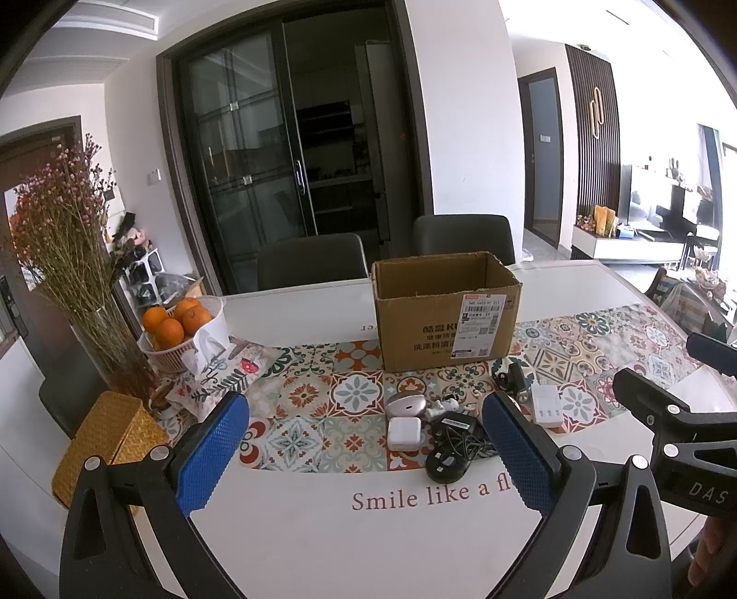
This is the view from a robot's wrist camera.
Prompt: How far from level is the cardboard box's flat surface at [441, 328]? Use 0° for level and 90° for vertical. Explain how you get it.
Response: Normal (right, down, forward): [0.00, 0.52, -0.85]
Up: [-0.13, -0.86, -0.50]
Result: 89 degrees

